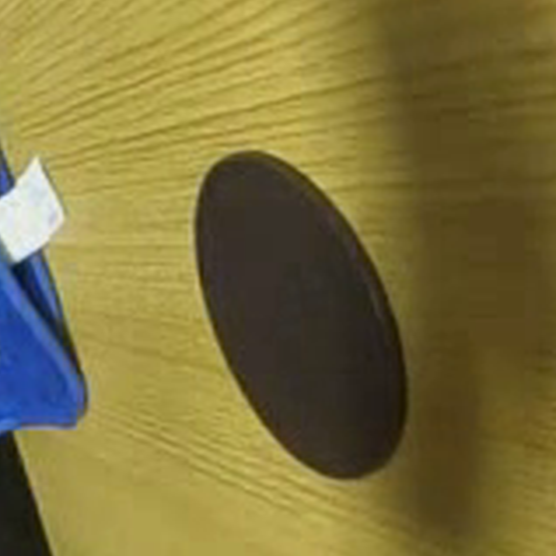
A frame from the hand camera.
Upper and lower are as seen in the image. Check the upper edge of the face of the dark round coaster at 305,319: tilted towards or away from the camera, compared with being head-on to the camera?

Towards

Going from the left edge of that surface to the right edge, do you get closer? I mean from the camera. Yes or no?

Yes

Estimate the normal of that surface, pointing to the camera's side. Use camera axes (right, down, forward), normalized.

[-0.80, 0.34, -0.49]

